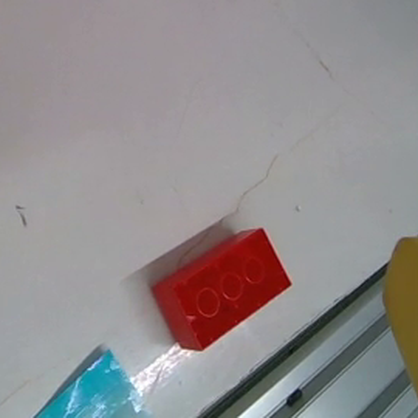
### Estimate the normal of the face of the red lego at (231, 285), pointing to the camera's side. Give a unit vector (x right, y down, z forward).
[0.50, -0.16, -0.85]

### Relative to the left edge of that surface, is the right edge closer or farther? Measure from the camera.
farther

